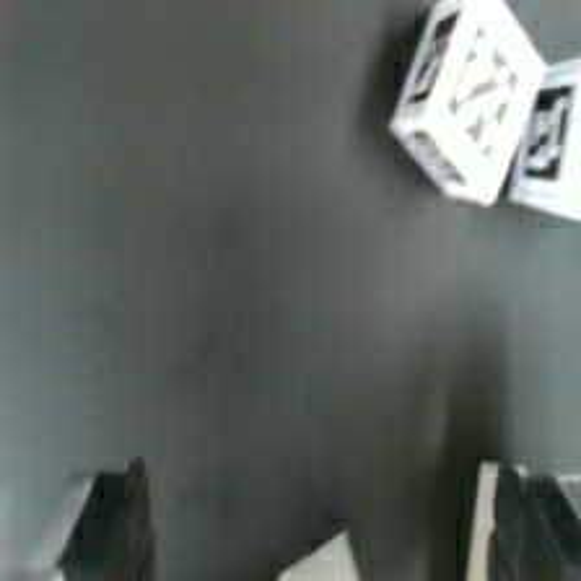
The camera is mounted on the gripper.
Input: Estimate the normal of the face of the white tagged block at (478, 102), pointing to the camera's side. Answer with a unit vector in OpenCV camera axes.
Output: [0.11, 0.16, -0.98]
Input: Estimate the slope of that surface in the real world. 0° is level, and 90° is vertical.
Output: 1°.
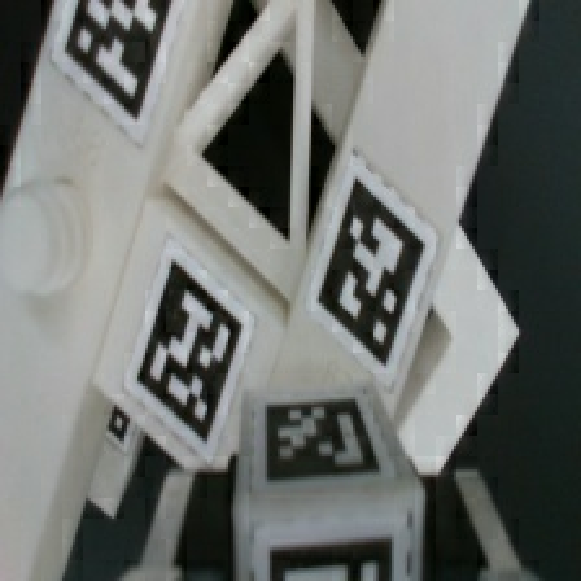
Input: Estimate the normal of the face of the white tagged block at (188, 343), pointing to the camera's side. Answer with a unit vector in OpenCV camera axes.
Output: [0.00, 0.15, -0.99]
